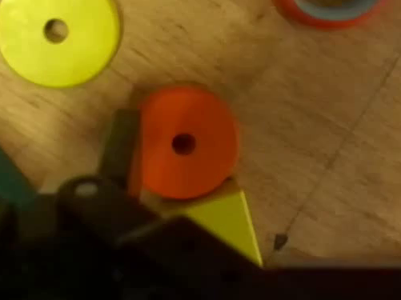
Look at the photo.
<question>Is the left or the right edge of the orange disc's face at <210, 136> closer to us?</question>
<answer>the left edge</answer>
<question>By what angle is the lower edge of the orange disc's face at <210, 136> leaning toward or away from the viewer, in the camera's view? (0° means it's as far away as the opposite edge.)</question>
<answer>18° away from the viewer</answer>
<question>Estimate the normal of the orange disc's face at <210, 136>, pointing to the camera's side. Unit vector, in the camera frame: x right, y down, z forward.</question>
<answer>x=0.15, y=0.32, z=-0.93</answer>
